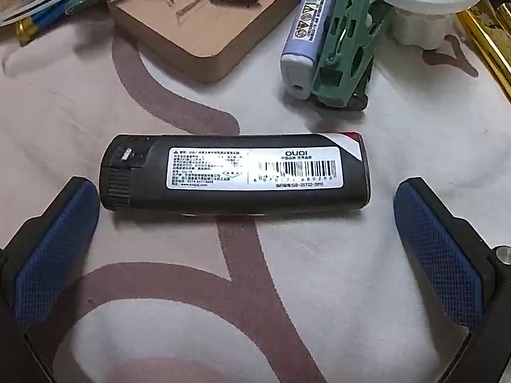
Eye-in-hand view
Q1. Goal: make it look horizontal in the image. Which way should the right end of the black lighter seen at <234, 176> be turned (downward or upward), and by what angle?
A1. Turn it down by 1 deg

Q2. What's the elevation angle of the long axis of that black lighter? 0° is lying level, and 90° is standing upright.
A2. 1 deg

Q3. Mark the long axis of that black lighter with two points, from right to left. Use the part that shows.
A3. <370, 169> and <97, 172>

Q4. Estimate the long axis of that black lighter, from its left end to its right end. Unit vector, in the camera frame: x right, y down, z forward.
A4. x=1.00, y=-0.02, z=0.02

